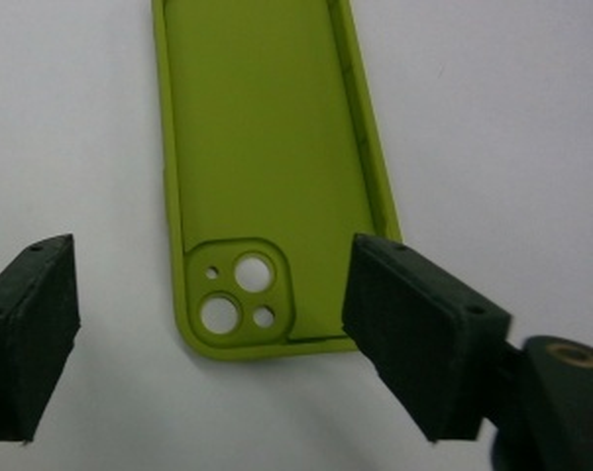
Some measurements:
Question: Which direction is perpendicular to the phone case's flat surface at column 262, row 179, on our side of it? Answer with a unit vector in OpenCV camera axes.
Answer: x=0.25, y=-0.25, z=-0.94

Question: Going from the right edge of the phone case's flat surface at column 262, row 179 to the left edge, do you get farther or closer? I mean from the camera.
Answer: closer

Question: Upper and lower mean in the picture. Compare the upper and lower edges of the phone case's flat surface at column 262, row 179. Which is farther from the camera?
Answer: the upper edge

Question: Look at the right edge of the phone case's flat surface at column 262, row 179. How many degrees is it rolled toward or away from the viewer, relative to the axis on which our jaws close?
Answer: toward the viewer by 1°

